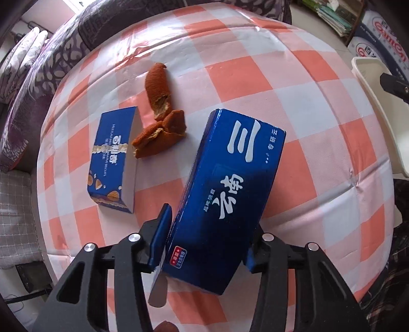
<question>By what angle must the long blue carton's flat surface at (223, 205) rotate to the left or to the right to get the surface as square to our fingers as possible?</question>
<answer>Turn it to the right by 5 deg.</answer>
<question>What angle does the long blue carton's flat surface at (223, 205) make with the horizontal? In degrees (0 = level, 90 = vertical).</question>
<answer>9 deg.</answer>
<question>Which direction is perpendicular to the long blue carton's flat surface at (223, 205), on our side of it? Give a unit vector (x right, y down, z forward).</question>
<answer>x=-0.04, y=-0.06, z=-1.00</answer>
